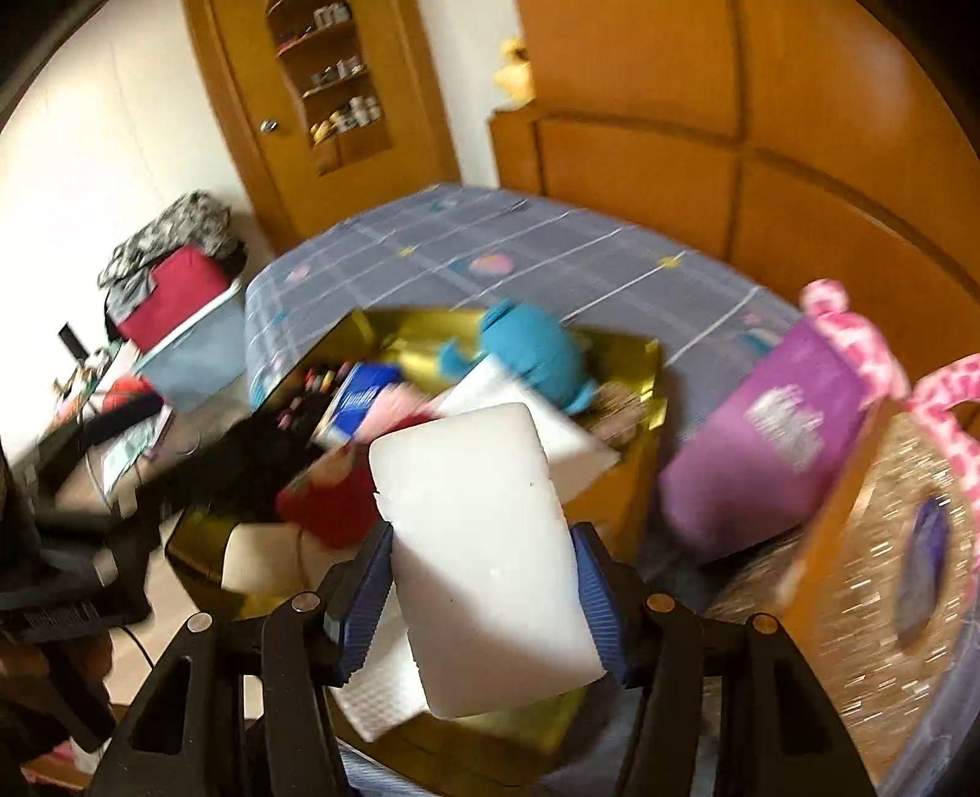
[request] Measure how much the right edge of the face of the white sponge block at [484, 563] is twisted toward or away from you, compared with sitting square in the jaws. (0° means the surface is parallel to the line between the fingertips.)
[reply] 2 deg toward
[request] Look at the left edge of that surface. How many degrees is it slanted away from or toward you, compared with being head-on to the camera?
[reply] 1 deg away
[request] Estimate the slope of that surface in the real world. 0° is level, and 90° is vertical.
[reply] 21 deg
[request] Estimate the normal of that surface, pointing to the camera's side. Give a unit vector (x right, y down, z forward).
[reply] x=-0.01, y=-0.42, z=-0.91
